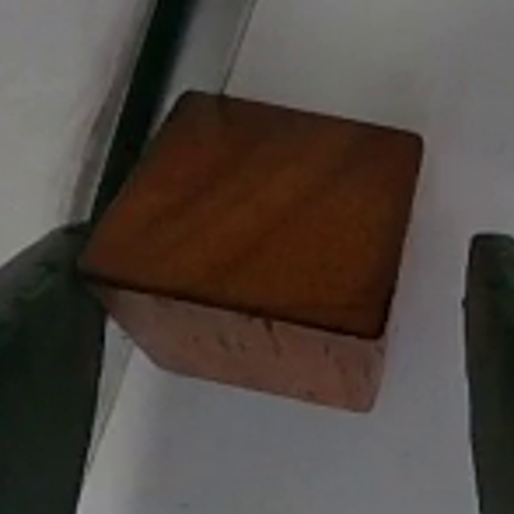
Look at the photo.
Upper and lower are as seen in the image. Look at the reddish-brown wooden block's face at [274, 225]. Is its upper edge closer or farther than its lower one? Farther.
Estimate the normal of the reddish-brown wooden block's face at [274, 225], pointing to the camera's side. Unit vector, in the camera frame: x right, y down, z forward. [0.05, -0.79, -0.61]
